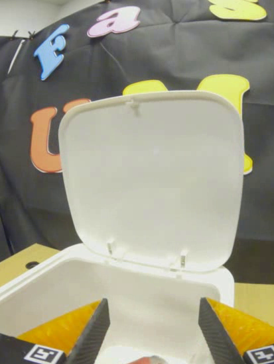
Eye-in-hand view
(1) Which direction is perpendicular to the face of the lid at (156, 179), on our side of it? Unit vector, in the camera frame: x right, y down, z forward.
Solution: [-0.42, 0.18, -0.89]
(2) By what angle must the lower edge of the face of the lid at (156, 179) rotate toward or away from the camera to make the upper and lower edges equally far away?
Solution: Turn it toward the camera by 10°.
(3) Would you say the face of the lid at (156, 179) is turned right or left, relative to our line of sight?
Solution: Left.
